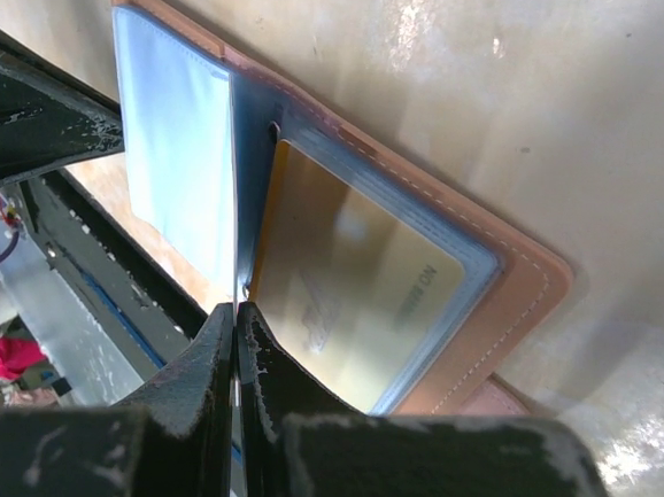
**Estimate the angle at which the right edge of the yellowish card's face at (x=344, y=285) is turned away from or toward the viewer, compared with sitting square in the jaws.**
50° toward the viewer.

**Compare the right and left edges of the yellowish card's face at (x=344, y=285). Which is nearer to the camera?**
The right edge.

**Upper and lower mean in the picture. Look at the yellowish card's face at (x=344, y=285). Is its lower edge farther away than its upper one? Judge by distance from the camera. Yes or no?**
Yes.

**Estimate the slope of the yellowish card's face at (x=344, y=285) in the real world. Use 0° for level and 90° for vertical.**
2°.

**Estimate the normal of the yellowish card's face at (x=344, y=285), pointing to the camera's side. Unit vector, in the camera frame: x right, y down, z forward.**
(-0.68, 0.41, -0.61)

